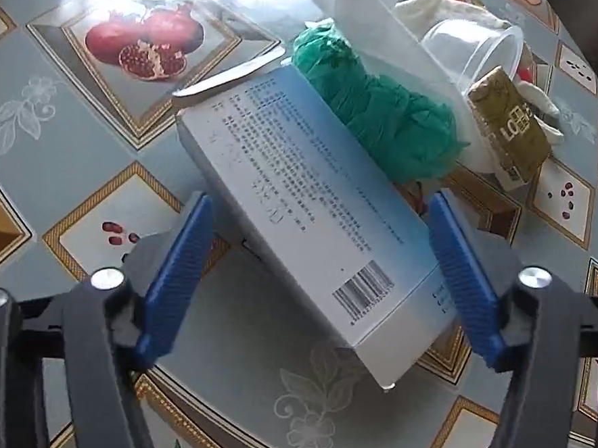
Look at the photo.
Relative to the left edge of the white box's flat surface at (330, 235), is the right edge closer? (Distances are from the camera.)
No
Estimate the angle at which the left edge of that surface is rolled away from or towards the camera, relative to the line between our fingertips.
Towards by 18 degrees
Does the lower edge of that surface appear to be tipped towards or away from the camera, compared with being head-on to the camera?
Towards
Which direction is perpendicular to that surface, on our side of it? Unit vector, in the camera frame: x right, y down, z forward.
[0.27, -0.32, -0.91]
